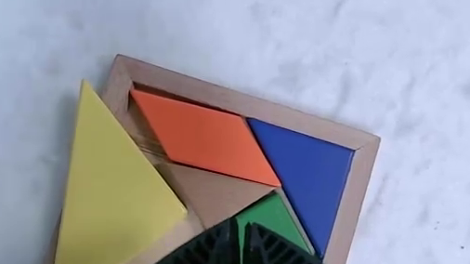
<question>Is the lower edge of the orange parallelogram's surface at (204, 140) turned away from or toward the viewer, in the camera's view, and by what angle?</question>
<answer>6 degrees toward the viewer</answer>
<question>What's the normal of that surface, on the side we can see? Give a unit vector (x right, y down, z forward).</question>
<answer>x=0.01, y=-0.13, z=-0.99</answer>
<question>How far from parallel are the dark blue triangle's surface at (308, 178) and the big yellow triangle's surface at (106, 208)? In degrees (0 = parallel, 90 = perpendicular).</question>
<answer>4 degrees</answer>
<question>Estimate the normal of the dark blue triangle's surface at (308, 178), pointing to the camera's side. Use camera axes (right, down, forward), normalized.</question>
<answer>x=0.01, y=-0.13, z=-0.99</answer>
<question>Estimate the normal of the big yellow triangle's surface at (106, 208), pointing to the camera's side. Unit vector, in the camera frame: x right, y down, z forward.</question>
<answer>x=0.07, y=-0.11, z=-0.99</answer>
